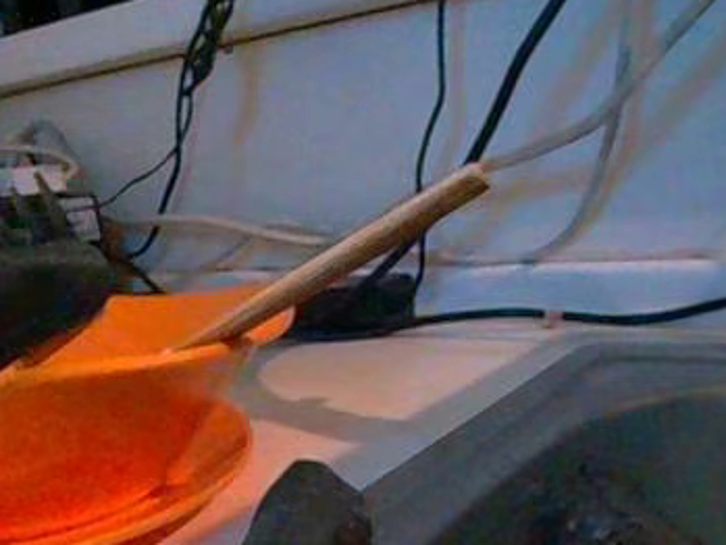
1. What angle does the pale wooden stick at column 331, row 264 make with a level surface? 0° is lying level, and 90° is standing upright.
24°
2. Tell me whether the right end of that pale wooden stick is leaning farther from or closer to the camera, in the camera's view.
closer
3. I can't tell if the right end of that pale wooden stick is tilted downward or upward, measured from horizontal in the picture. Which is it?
up
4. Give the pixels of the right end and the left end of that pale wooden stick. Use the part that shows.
column 485, row 173 and column 180, row 355
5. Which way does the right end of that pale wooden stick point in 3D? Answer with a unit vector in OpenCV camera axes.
(0.82, -0.47, -0.34)
